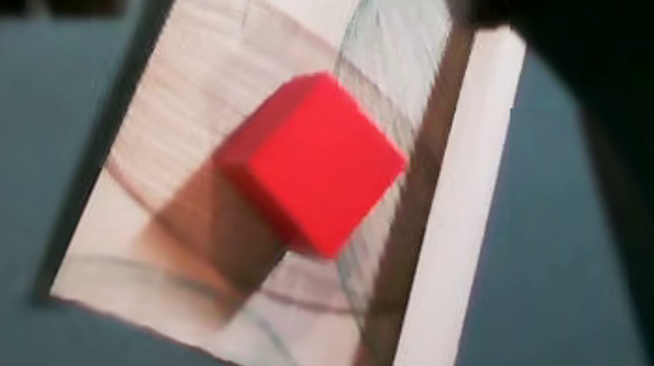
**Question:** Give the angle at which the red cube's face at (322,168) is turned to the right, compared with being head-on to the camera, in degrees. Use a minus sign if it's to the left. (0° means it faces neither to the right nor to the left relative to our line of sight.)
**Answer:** 18

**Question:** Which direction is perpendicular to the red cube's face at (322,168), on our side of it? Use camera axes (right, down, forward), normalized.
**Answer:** (0.32, 0.02, -0.95)

